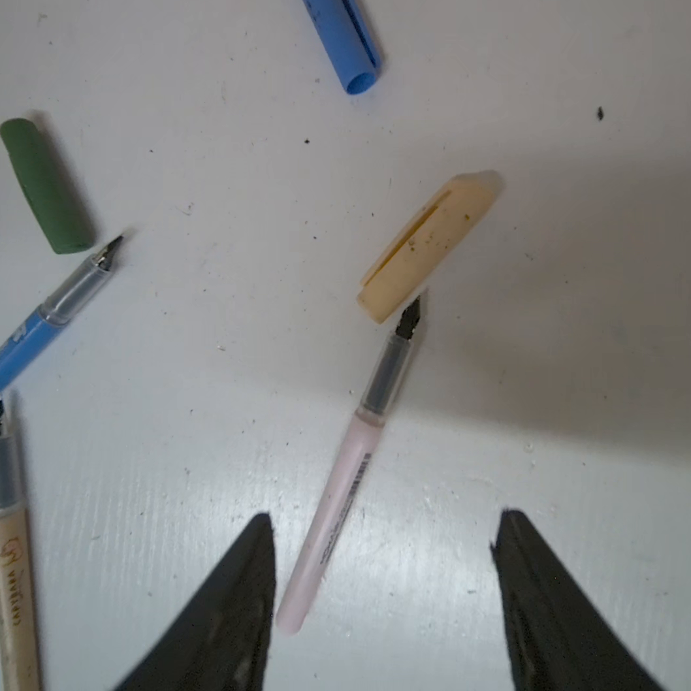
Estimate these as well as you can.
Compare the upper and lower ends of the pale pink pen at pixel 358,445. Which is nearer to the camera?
The upper end
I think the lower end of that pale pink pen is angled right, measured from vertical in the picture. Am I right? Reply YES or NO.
NO
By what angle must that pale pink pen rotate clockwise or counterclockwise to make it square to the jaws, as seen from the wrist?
Turn it counterclockwise by 24°
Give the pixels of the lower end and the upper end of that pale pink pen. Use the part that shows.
284,632 and 418,296
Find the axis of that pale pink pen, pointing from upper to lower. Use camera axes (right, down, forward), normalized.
[-0.37, 0.90, 0.23]
